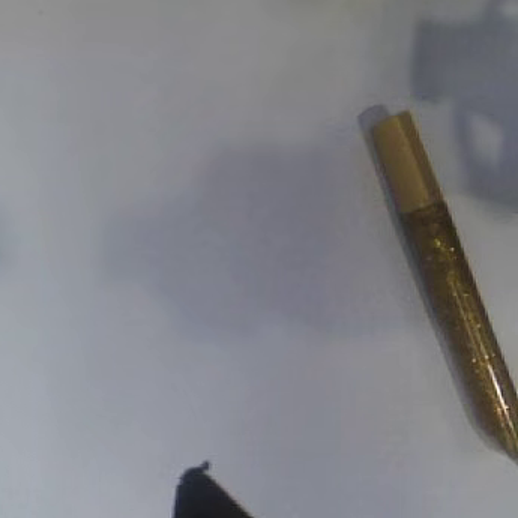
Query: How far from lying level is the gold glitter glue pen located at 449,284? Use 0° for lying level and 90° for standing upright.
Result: 0 degrees
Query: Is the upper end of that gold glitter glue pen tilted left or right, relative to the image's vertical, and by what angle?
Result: 20 degrees left
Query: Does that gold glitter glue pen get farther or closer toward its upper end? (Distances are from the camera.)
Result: Closer
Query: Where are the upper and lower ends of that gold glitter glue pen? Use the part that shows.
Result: 387,117 and 514,460
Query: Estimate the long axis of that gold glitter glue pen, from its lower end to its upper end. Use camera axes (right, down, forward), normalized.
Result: [-0.36, -0.93, -0.12]
